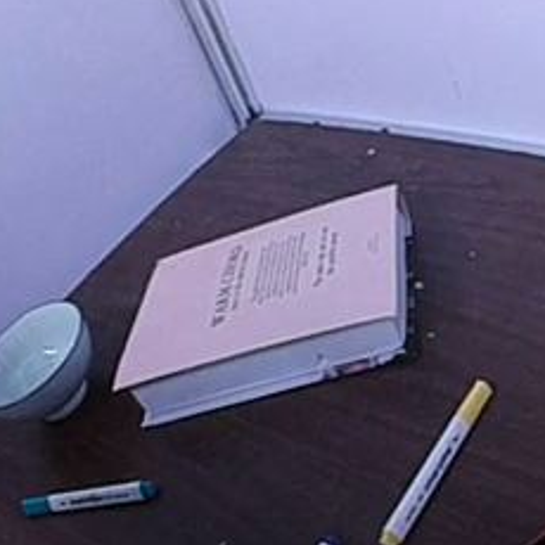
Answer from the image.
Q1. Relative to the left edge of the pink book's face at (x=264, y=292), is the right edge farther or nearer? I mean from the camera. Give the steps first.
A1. Normal (right, down, forward): (-0.40, -0.74, -0.54)
Result: nearer

